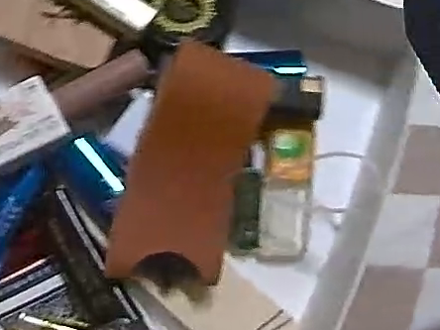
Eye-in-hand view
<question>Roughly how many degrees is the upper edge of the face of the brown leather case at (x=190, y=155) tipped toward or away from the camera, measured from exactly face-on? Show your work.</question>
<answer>Normal (right, down, forward): [0.23, 0.05, -0.97]
Result: Toward the camera by 2 degrees</answer>
